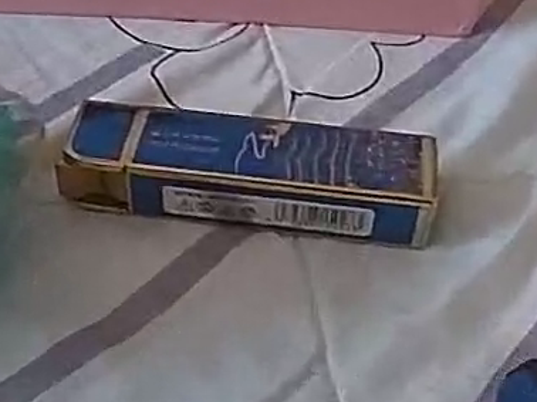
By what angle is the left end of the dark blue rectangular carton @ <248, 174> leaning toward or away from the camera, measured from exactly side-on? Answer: 5 deg away from the camera
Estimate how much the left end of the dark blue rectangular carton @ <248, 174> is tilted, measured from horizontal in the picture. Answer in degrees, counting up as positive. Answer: 6
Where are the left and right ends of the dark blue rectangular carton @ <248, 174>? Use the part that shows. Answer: <57, 152> and <439, 194>
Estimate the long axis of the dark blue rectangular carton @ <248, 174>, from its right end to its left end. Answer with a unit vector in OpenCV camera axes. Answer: [-0.99, -0.11, 0.06]
